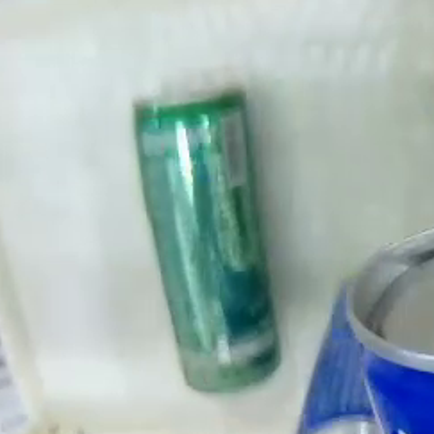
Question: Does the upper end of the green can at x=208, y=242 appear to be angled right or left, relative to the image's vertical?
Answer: left

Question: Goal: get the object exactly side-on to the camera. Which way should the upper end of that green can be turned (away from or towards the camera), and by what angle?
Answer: turn it away from the camera by 16°

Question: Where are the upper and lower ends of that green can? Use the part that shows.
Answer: x=186, y=95 and x=240, y=388

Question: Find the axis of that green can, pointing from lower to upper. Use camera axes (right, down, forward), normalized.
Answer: x=-0.17, y=-0.96, z=-0.22

